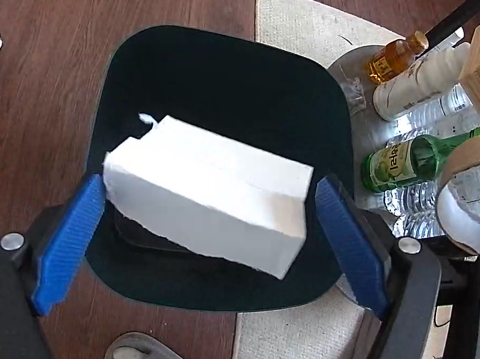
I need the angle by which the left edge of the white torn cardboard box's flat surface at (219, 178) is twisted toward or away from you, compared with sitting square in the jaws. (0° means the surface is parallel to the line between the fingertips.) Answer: Toward by 11°.
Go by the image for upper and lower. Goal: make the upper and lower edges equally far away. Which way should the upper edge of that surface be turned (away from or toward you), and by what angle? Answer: Turn it toward me by 52°.
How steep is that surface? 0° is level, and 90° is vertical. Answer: 44°.
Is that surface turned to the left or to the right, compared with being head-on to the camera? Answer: Right.
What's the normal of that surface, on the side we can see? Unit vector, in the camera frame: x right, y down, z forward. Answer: x=0.26, y=-0.77, z=-0.58
